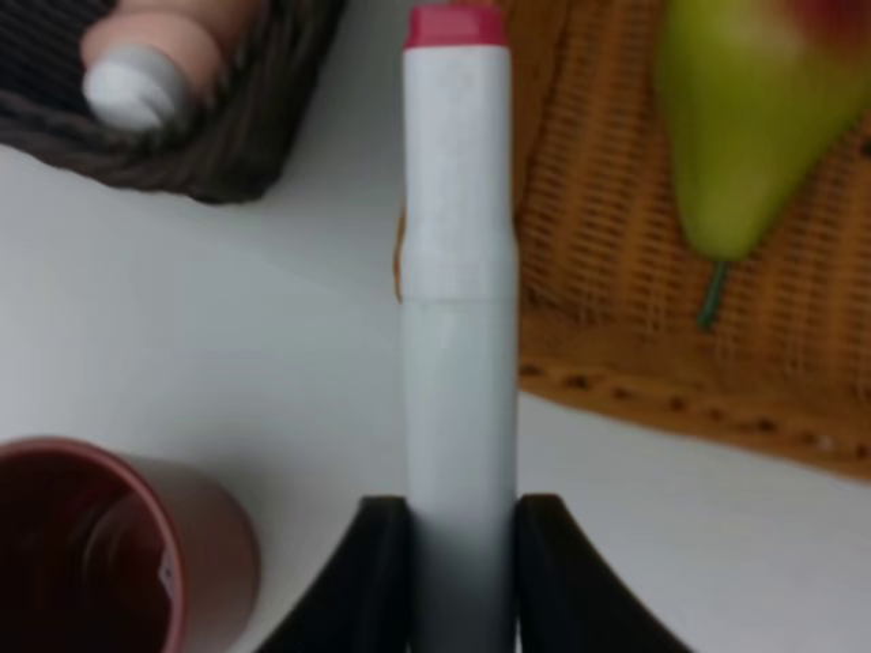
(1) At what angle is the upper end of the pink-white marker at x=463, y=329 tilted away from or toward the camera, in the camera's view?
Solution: 7 deg toward
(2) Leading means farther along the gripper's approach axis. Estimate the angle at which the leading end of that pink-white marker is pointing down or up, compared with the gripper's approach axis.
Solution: 74 deg up
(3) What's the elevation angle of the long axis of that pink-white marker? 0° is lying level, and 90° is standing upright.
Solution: 17 deg
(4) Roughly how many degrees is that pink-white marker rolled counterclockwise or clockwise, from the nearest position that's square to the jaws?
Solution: 1 deg counterclockwise
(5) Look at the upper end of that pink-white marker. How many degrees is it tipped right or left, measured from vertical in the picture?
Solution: 1 deg left
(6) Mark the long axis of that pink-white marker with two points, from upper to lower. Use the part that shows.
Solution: x=459, y=5 and x=467, y=652
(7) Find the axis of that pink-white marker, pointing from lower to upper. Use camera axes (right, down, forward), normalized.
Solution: x=-0.02, y=-0.99, z=-0.10
